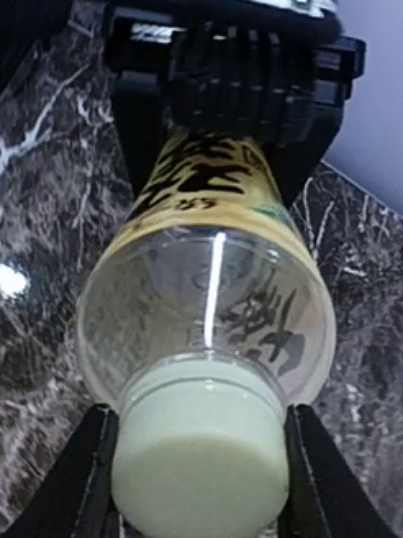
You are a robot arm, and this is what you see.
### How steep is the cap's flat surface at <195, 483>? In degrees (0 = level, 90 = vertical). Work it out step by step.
Normal (right, down, forward): [0.01, 0.24, -0.97]
Up: [0.57, -0.28, -0.77]
Result: 47 degrees

